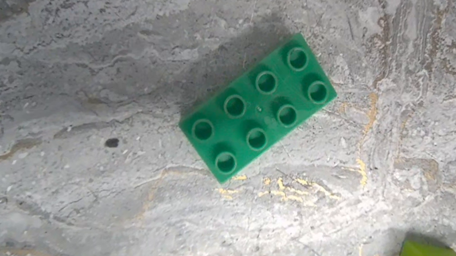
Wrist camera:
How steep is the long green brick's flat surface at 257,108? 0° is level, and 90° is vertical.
1°

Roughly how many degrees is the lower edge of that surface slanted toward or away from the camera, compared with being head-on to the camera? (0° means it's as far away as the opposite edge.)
Away by 8°

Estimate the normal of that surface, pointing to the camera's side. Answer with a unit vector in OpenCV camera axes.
x=0.04, y=0.18, z=-0.98

